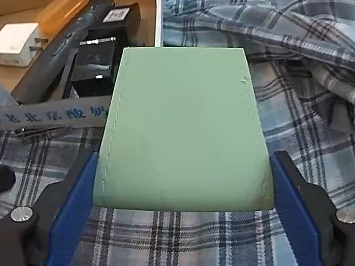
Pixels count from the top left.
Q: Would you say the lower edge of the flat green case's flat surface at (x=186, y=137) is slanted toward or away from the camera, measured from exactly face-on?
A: Toward.
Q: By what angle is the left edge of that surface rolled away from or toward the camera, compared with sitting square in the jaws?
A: Away by 1 degree.
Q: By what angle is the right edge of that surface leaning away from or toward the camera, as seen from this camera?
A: 0 degrees.
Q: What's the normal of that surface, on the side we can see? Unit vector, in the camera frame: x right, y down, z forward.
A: (-0.02, -0.58, -0.81)
